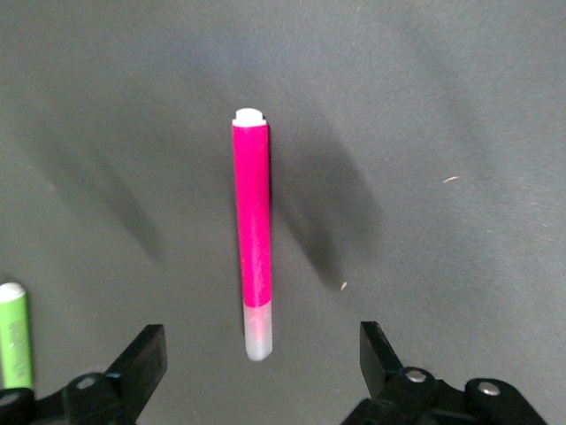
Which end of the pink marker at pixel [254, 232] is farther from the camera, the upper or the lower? the lower end
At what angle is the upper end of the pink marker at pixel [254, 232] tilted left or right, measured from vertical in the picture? left by 2°
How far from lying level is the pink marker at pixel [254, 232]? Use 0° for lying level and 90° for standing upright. 1°
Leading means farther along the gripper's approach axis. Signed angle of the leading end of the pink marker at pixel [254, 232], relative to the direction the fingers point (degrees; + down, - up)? 75
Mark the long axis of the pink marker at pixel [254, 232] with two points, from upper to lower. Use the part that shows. [249, 108] and [260, 360]
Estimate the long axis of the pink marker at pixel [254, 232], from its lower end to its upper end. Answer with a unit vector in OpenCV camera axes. (-0.01, -0.94, -0.33)
